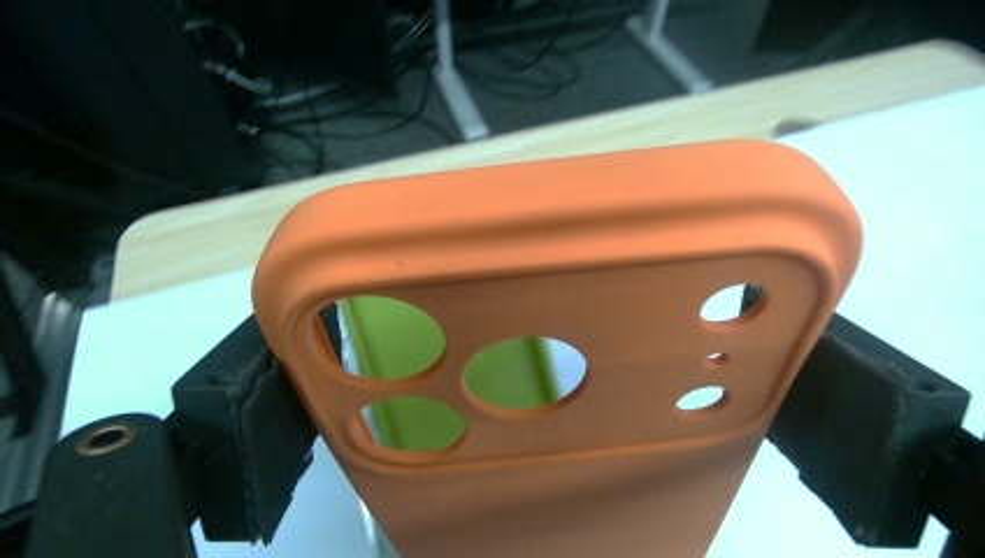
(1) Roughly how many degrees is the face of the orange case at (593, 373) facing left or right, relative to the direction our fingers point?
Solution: right by 2°
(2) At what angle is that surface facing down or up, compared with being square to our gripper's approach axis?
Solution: down by 22°
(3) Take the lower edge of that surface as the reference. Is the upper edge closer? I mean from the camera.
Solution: yes
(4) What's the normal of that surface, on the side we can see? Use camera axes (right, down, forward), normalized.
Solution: [0.03, 0.63, -0.78]
